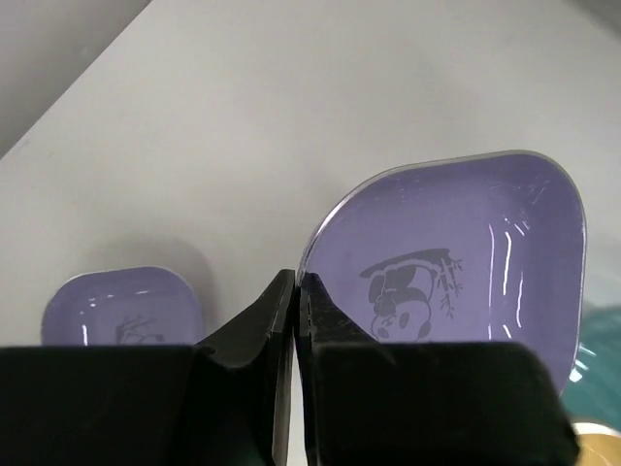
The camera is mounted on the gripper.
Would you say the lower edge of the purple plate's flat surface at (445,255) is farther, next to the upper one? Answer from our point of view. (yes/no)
yes
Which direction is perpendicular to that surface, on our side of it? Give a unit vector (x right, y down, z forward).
x=0.06, y=0.22, z=-0.97
